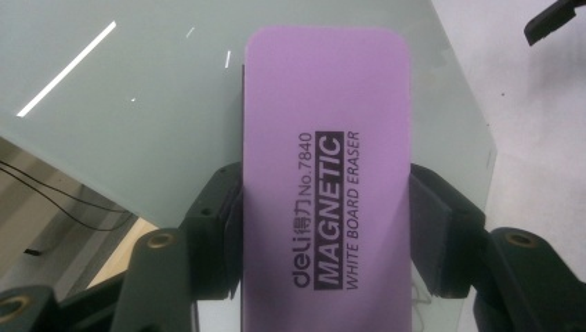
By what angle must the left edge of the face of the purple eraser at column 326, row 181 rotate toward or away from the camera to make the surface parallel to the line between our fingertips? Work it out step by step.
Normal (right, down, forward): [0.07, -0.04, -1.00]
Line between the fingertips: [1.00, 0.00, 0.00]
Result: turn it 4 deg away from the camera
